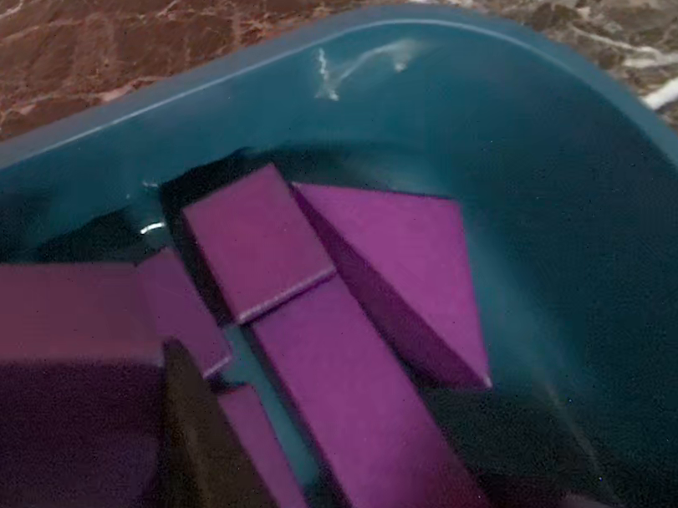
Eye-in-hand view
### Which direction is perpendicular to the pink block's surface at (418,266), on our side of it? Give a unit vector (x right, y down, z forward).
(0.32, -0.17, -0.93)

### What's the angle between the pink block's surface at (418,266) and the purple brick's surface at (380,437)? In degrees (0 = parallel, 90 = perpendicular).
2 deg

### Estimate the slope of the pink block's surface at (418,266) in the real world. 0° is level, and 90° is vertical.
2 deg

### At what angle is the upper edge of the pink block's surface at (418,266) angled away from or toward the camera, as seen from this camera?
away from the camera by 10 deg

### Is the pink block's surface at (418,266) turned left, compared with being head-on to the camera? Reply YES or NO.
NO

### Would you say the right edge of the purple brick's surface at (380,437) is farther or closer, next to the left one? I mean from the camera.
farther

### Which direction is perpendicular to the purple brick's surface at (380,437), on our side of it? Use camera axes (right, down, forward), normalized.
(0.29, -0.18, -0.94)

